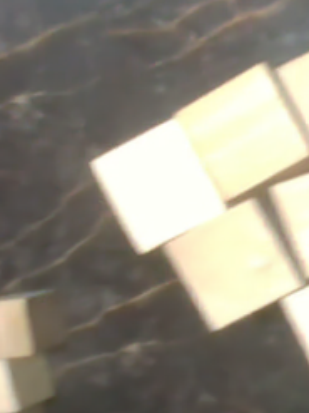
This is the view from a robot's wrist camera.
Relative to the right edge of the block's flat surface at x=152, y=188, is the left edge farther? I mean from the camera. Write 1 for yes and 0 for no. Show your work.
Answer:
Normal (right, down, forward): [-0.50, 0.06, -0.87]
Result: 1
